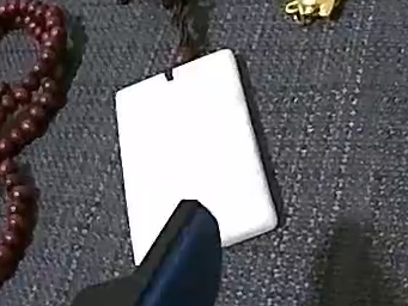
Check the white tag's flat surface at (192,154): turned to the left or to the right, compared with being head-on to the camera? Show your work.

Normal (right, down, forward): x=-0.41, y=-0.48, z=-0.77
Result: to the left

